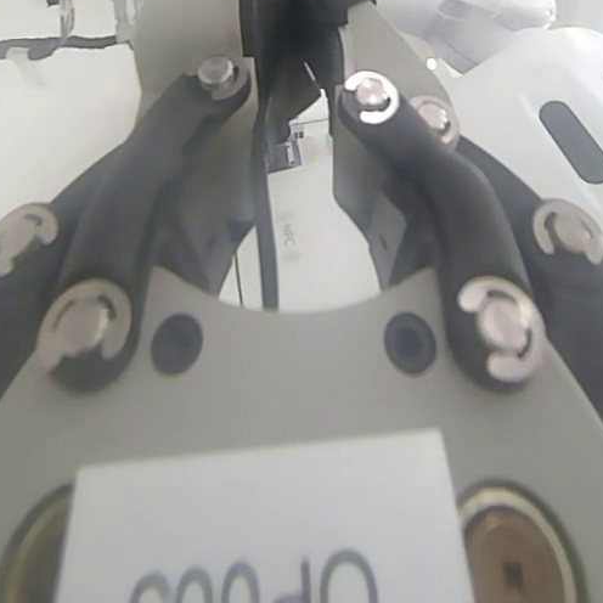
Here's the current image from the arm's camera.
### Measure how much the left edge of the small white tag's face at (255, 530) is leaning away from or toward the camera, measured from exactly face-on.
away by 3°

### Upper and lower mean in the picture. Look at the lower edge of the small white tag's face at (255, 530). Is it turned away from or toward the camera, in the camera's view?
toward

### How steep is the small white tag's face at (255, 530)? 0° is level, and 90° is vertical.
86°

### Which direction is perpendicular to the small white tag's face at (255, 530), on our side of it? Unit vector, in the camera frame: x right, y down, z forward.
[0.01, -0.42, -0.91]

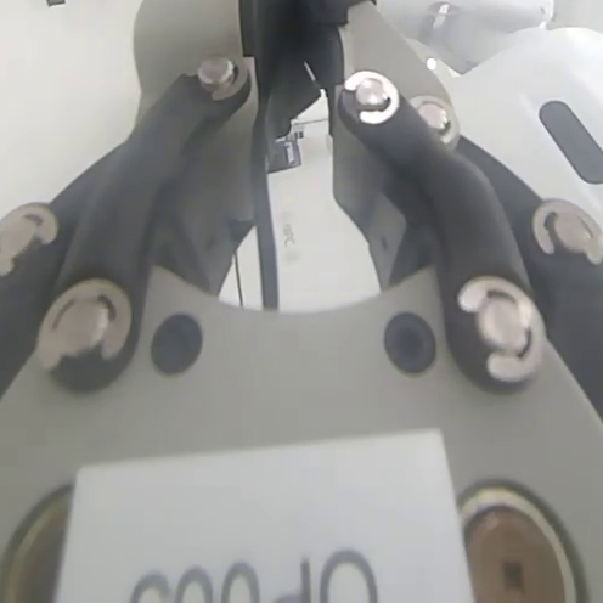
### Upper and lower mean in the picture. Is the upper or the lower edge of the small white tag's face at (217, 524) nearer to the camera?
lower

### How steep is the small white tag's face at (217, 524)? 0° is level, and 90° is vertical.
87°

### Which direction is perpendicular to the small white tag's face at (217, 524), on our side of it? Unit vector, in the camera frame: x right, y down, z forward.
[-0.04, -0.54, -0.84]

